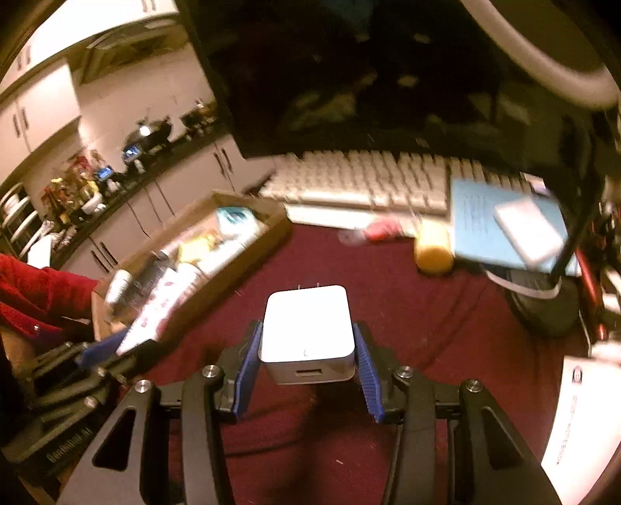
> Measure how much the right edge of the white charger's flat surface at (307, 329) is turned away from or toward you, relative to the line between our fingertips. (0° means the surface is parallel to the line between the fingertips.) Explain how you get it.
Normal (right, down, forward): (-0.14, -0.78, -0.61)
Line between the fingertips: (1.00, 0.00, 0.01)
Result: toward by 9 degrees
